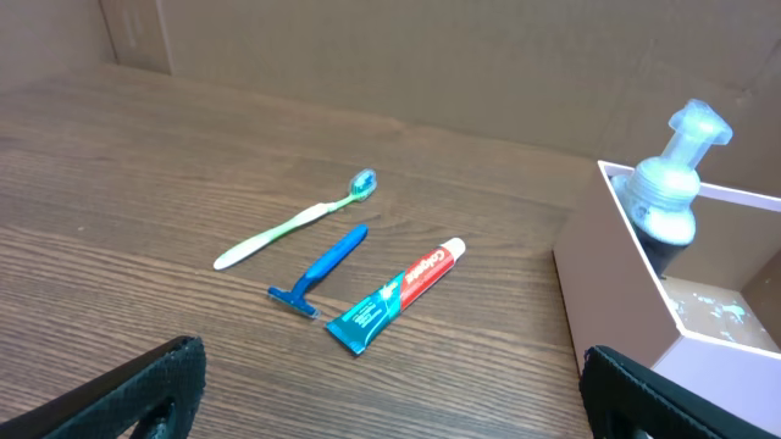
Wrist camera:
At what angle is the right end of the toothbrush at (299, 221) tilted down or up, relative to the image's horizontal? up by 26°
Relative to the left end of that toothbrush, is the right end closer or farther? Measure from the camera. farther
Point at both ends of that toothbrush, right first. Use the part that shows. (379, 182) and (212, 264)
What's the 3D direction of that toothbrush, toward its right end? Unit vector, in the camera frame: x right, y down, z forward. x=0.65, y=-0.39, z=0.65
